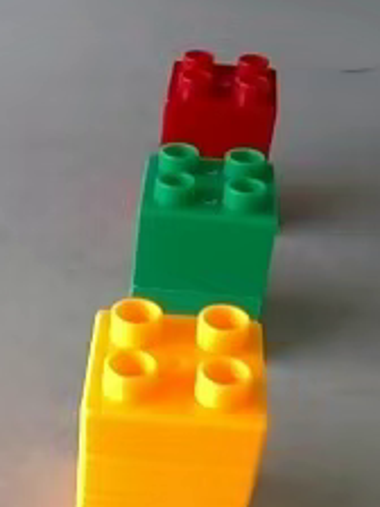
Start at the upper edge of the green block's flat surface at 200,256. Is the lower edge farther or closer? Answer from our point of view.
farther
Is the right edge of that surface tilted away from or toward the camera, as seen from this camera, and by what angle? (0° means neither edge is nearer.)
away by 1°
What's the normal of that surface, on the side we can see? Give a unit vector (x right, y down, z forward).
(0.01, 0.44, -0.90)
